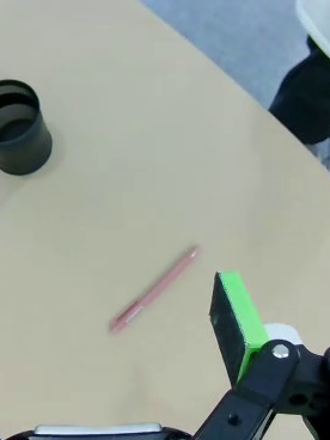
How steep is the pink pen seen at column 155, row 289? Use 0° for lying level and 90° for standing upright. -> 0 deg
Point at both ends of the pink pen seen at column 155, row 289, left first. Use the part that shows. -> column 110, row 331 and column 199, row 247
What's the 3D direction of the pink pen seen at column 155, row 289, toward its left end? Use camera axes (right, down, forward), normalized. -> [-0.71, 0.66, -0.25]
